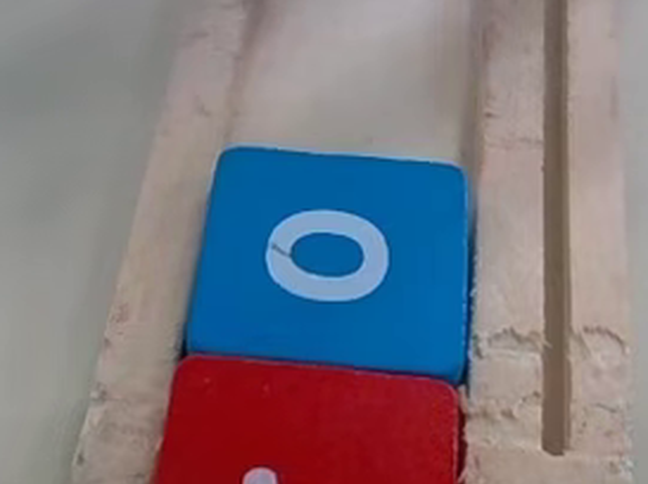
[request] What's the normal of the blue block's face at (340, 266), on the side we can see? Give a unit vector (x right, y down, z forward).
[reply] (0.00, -0.68, -0.73)
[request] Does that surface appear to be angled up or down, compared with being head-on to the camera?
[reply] up
